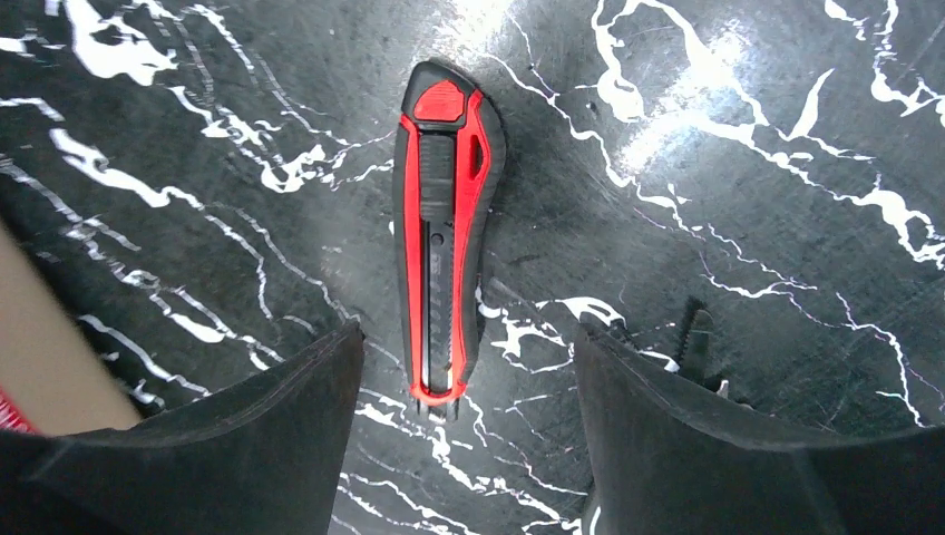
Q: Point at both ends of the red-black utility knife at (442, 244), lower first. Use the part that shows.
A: (435, 419) and (449, 61)
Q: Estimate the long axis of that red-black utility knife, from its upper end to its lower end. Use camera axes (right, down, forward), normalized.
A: (-0.06, 0.88, 0.47)
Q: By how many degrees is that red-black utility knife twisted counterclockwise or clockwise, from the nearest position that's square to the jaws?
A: 4 degrees clockwise.
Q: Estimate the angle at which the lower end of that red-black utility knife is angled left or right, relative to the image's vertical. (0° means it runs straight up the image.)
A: 2 degrees left.
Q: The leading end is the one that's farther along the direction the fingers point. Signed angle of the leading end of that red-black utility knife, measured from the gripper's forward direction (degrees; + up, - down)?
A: 69
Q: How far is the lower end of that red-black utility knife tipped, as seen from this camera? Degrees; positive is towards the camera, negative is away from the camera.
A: -30
